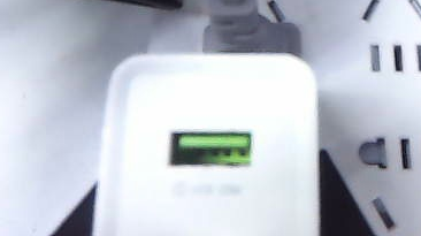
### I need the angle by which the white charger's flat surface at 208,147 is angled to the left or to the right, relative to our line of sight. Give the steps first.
Normal (right, down, forward): (-0.18, -0.02, -0.98)
Result: left by 10 degrees

